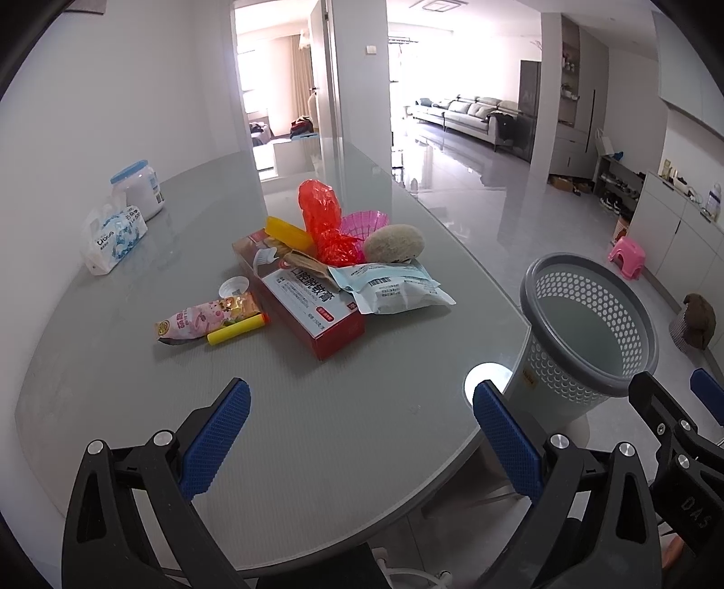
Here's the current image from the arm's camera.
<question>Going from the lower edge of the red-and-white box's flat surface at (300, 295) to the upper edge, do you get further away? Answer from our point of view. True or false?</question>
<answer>True</answer>
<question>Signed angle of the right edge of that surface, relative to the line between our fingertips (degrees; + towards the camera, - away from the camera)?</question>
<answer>5</answer>
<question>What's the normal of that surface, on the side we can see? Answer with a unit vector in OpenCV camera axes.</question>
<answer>(-0.07, -0.72, -0.69)</answer>
